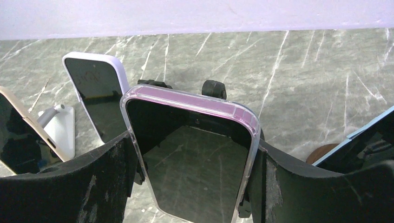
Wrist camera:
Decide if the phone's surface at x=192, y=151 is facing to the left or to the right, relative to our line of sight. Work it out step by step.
Normal (right, down, forward): (-0.28, 0.62, -0.73)
Result: to the left

